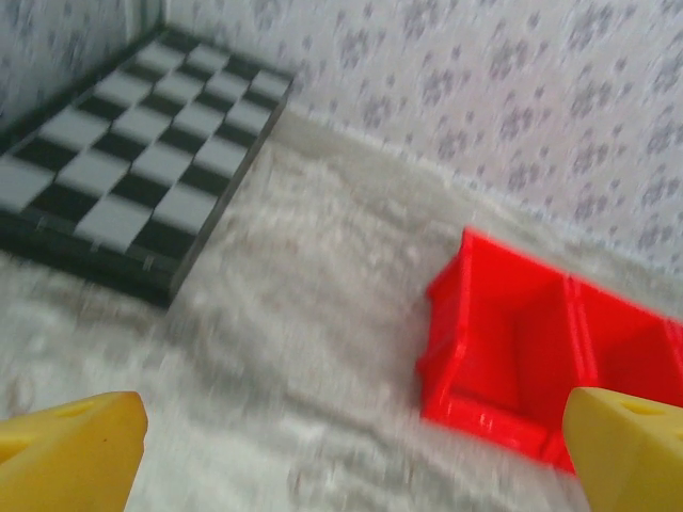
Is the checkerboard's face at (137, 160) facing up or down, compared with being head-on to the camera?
Up
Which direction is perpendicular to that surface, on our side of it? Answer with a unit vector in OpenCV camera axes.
(0.32, -0.59, -0.74)
